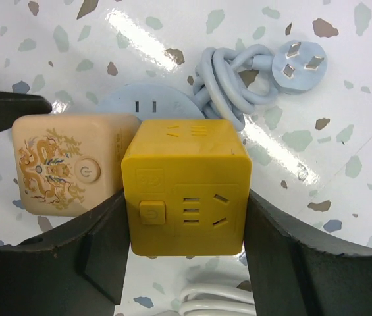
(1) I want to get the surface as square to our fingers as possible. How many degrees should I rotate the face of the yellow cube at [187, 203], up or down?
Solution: turn it 31 degrees down
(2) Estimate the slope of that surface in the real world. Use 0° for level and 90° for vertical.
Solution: 9 degrees
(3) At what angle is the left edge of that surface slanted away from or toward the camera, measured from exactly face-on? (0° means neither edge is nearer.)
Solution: 0 degrees
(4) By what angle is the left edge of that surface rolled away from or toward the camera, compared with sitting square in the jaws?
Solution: 1 degree toward the camera
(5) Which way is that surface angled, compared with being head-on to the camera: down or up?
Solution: down
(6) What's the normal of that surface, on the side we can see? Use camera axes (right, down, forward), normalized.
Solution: x=0.00, y=0.31, z=-0.95
